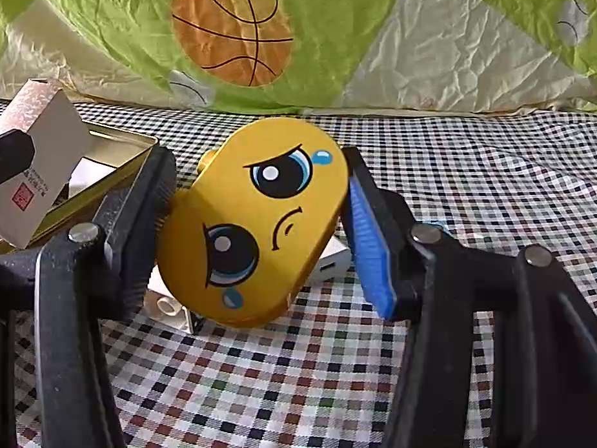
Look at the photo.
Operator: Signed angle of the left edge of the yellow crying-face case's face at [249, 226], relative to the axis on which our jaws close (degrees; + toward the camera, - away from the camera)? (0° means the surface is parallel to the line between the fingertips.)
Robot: -4
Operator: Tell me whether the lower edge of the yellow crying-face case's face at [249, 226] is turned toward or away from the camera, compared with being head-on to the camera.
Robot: toward
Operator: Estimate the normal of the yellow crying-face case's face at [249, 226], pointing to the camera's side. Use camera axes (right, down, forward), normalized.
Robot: (0.03, -0.28, -0.96)
